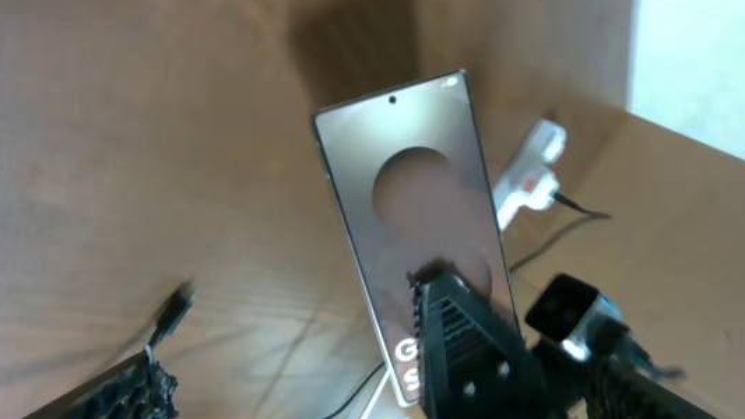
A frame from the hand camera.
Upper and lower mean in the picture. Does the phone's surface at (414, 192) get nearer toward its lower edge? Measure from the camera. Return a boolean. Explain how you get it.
Normal (right, down, forward): (0.29, 0.22, -0.93)
Result: False

